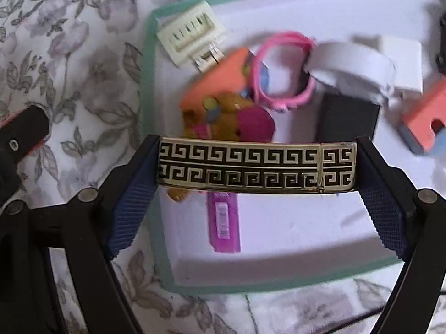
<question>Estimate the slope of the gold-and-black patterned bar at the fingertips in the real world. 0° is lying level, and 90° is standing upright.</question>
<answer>5°.</answer>
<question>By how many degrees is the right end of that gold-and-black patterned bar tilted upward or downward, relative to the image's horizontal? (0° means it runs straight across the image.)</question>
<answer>2° downward.</answer>
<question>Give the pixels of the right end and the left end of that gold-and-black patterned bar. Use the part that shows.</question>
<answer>(x=356, y=168) and (x=158, y=161)</answer>
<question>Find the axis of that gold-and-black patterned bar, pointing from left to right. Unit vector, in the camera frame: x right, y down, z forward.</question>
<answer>(0.99, 0.06, -0.15)</answer>
